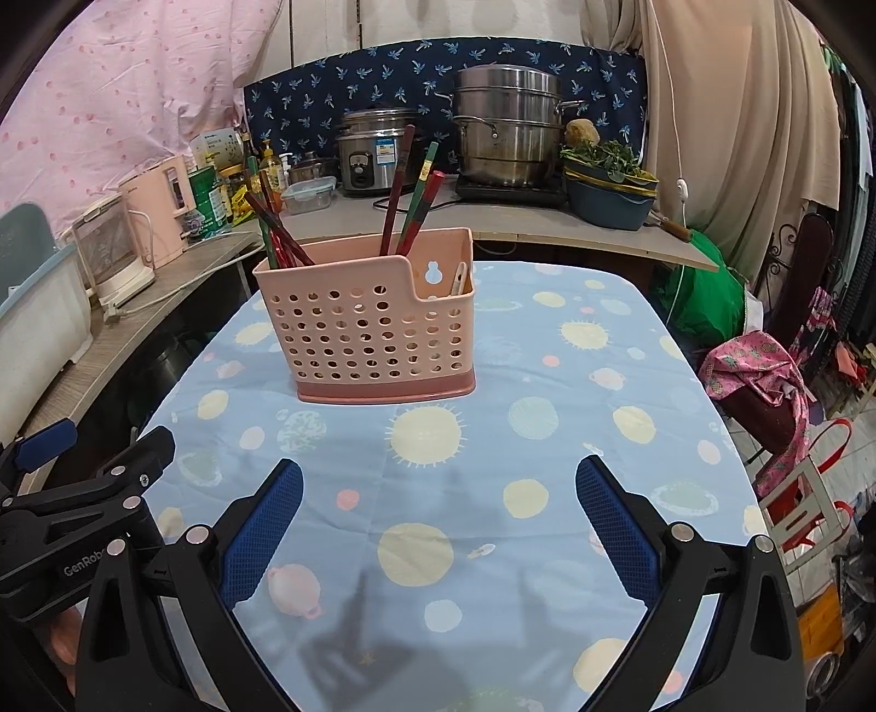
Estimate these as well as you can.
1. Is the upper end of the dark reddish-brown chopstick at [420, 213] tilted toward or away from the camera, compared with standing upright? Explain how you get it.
Ends: upper [440, 171]; lower [401, 255]
Axis, lower to upper (right, down, forward): (0.38, -0.52, -0.76)
Up: (-0.05, -0.77, -0.63)
Result: Toward.
